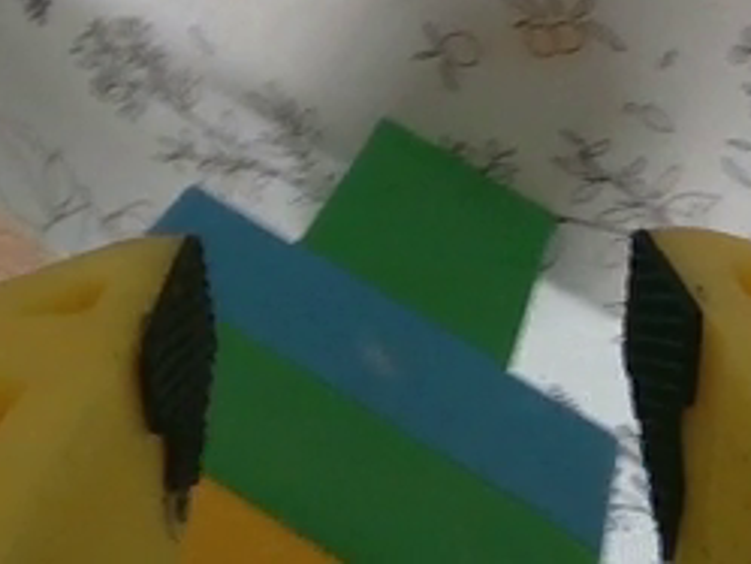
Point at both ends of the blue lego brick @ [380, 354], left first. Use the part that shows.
[162, 215] and [615, 504]
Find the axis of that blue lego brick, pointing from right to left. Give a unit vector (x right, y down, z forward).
(-0.86, -0.51, 0.01)
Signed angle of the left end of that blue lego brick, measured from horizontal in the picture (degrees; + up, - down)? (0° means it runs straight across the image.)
33
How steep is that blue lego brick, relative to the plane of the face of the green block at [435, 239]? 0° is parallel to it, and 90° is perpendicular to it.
1 degree
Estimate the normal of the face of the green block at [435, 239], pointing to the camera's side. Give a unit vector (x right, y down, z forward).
(0.38, -0.63, -0.68)
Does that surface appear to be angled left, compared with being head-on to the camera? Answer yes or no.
no
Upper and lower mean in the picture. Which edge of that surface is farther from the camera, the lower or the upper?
upper
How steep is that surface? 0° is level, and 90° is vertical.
84 degrees
